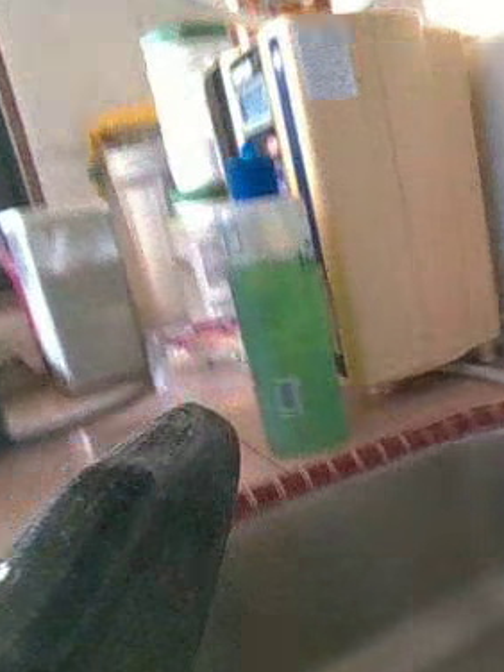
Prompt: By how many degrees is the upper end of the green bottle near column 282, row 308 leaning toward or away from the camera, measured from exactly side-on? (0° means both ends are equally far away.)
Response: 6° toward the camera

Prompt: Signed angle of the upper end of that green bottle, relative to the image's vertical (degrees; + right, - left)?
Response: -12

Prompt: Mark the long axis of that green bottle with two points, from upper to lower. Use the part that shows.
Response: column 250, row 155 and column 312, row 453

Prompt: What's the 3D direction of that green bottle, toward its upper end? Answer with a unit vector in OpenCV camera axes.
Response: [-0.20, -0.97, -0.12]

